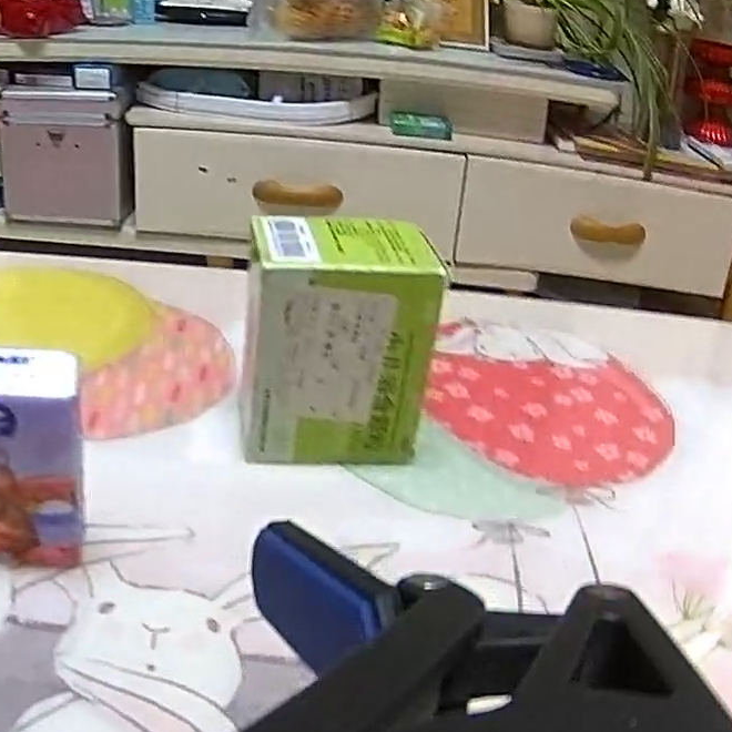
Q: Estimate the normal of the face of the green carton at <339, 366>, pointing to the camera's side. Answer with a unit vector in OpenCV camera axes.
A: x=0.19, y=0.50, z=-0.84
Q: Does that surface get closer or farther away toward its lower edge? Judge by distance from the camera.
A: Farther away.
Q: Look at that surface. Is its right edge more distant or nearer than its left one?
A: More distant.
